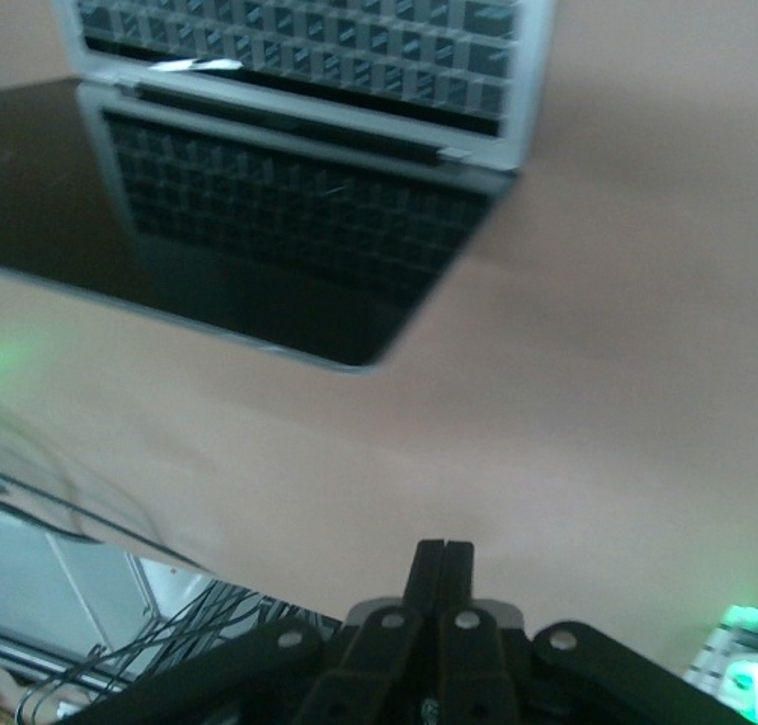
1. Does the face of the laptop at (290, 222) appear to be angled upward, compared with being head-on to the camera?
yes
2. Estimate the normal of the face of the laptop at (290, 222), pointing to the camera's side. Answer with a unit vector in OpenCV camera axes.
x=0.03, y=-0.80, z=-0.60
